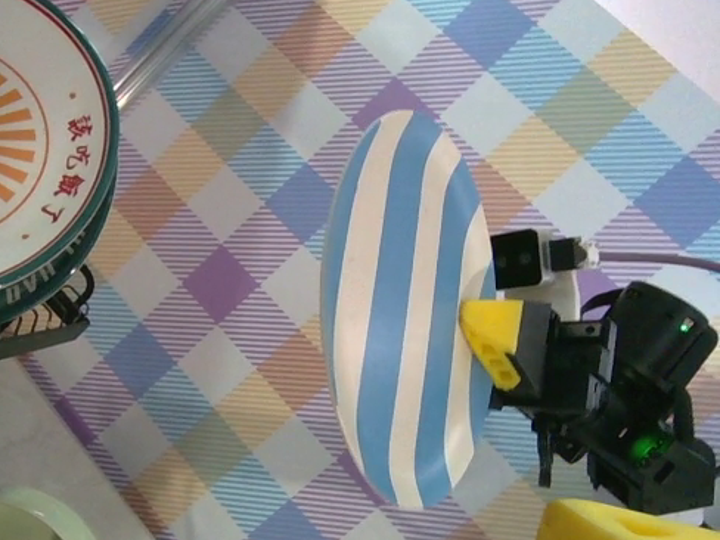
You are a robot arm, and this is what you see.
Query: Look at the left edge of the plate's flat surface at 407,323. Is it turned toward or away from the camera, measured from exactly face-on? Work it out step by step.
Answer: Normal (right, down, forward): x=0.83, y=-0.09, z=-0.55
Result: Toward the camera.
